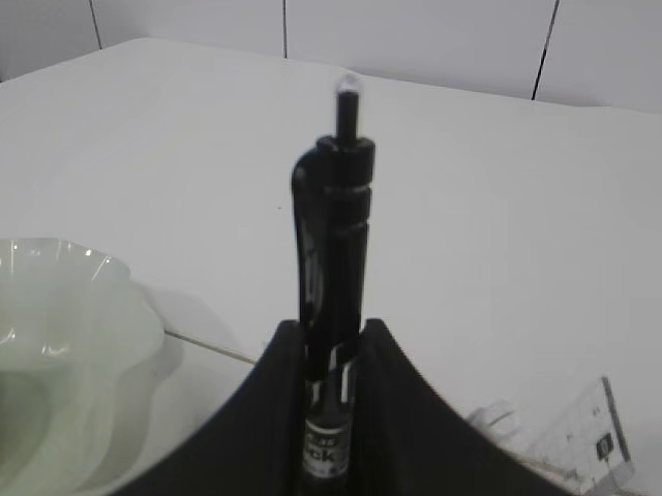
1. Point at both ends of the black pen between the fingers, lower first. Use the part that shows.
324,495 and 339,75
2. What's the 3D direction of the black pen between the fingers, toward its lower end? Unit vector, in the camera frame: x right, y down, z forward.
(-0.03, 0.93, 0.37)
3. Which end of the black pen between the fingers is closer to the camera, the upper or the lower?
Upper
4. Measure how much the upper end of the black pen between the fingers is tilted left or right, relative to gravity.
Right by 1°
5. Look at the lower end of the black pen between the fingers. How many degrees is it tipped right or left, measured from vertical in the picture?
Left by 2°
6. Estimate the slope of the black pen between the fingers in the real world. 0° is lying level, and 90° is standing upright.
75°
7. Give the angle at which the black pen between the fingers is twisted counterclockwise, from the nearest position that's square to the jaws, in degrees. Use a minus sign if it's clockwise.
-2
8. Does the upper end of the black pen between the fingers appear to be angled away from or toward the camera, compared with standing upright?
Away
